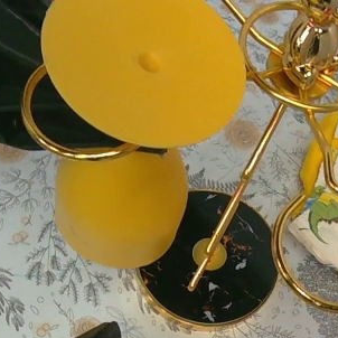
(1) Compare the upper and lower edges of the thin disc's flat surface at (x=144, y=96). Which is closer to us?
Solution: The lower edge
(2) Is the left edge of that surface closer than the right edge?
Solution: Yes
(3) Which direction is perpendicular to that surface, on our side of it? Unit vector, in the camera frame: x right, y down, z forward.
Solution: [0.15, -0.47, -0.87]
